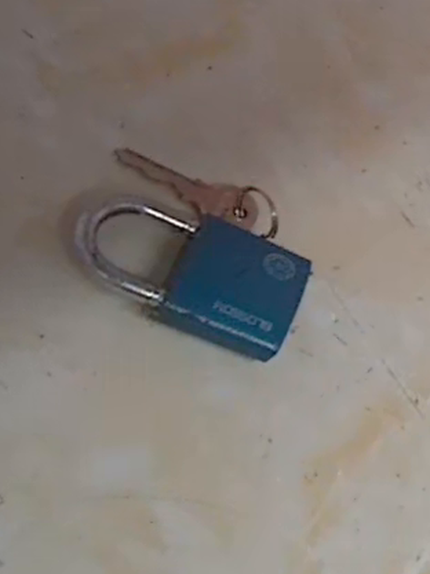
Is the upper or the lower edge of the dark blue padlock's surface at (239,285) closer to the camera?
Lower
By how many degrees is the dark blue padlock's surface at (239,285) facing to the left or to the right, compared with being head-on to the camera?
Right by 25°
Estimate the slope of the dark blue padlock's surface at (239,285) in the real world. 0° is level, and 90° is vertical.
2°
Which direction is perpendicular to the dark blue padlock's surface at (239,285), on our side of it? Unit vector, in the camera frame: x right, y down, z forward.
(0.37, -0.42, -0.83)
